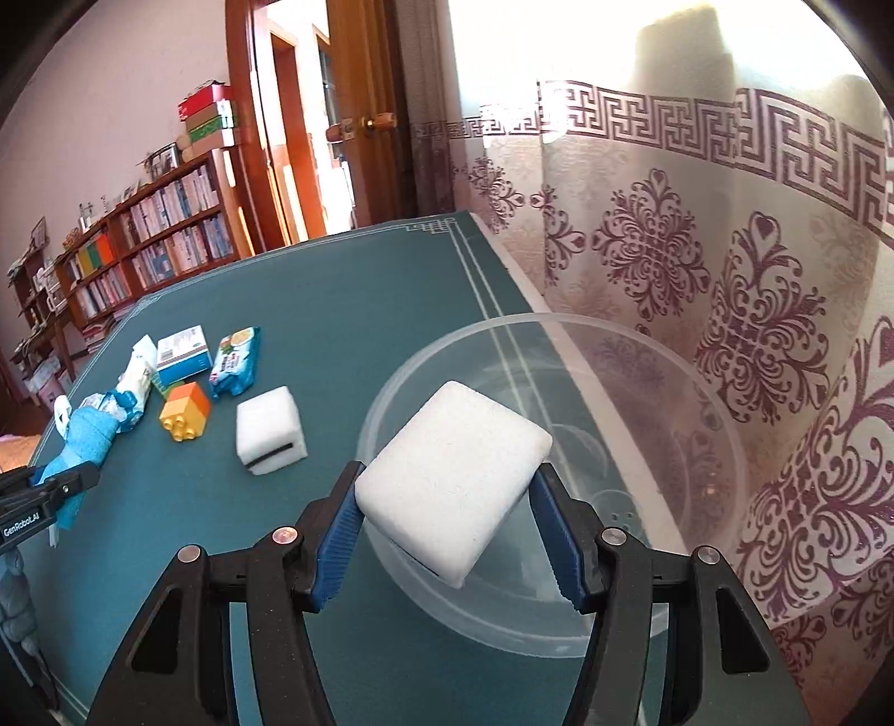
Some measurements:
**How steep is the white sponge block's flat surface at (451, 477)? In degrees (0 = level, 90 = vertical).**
9°

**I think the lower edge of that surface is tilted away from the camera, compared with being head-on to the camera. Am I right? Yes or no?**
No

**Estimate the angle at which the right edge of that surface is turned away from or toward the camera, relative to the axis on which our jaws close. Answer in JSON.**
{"direction": "toward", "degrees": 3}

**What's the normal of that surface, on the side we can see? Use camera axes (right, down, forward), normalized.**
x=-0.05, y=-0.66, z=-0.75

